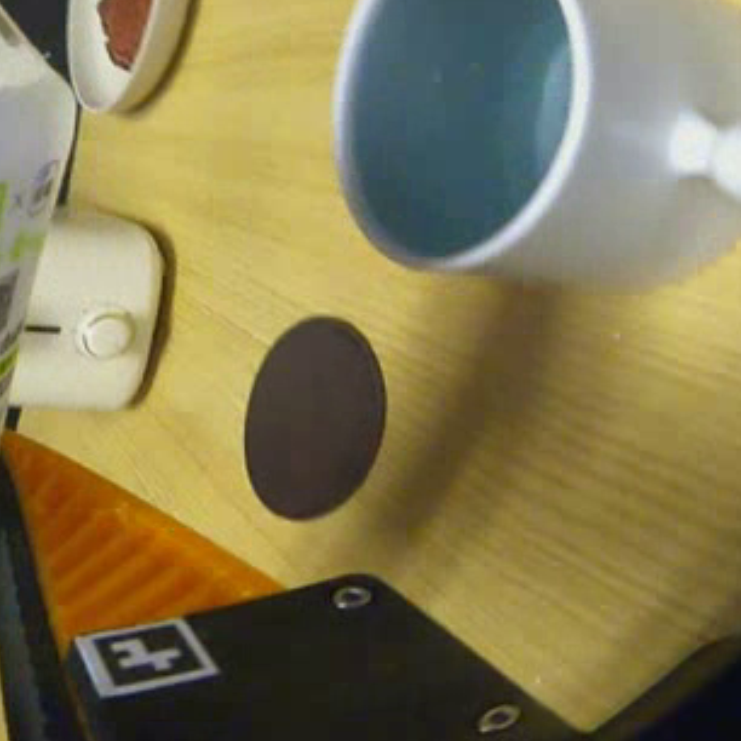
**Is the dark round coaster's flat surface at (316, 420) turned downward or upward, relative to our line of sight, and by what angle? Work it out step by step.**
Normal (right, down, forward): (-0.66, 0.02, -0.75)
Result: 3 deg down

